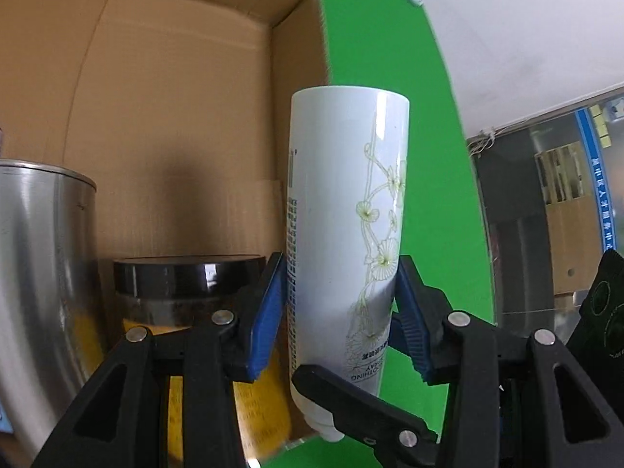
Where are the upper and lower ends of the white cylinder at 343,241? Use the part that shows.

350,86 and 335,394

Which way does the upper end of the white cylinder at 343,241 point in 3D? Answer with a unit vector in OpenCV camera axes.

(0.03, -0.97, -0.23)

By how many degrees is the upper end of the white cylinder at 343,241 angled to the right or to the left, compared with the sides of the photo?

3 deg to the right

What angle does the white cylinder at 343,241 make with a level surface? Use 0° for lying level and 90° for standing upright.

17 deg

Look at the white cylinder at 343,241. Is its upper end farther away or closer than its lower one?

Closer

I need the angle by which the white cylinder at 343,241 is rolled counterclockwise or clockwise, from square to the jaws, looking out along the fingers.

2 deg clockwise

